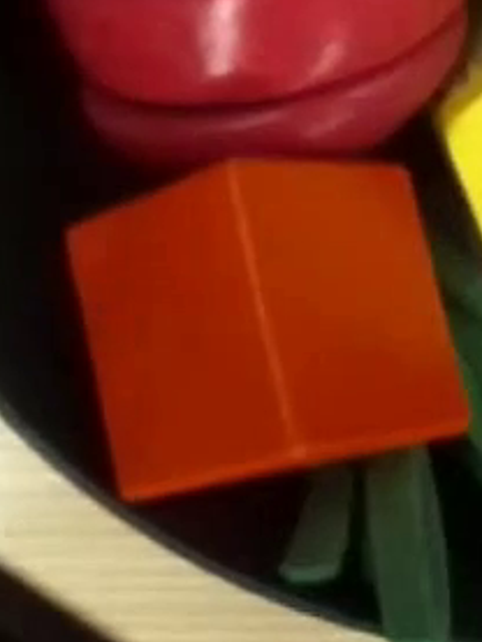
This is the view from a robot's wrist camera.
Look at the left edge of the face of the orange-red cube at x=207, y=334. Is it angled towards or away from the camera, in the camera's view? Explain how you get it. Normal (right, down, forward): x=-0.53, y=0.01, z=-0.85
Result: away from the camera
